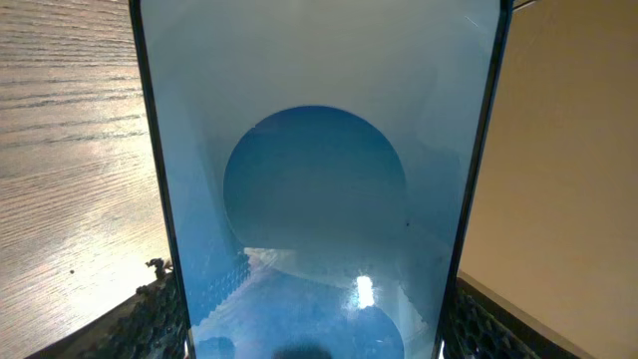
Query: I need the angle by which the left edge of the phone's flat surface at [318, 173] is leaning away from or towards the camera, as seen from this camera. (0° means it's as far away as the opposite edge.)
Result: 1° away from the camera
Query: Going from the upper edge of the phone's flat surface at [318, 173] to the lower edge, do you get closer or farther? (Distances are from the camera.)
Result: farther
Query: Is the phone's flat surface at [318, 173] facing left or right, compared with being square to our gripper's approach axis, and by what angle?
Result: 1° left
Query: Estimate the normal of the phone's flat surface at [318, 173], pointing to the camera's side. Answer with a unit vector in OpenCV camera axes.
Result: (-0.02, 0.30, -0.96)
